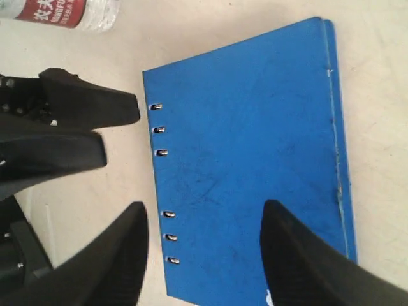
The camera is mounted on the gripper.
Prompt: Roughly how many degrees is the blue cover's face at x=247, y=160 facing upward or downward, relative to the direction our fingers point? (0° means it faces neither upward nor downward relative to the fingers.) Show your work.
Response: Normal (right, down, forward): (-0.65, 0.11, -0.75)
Fingers: (-0.01, -0.39, 0.92)
Result: 13° upward.

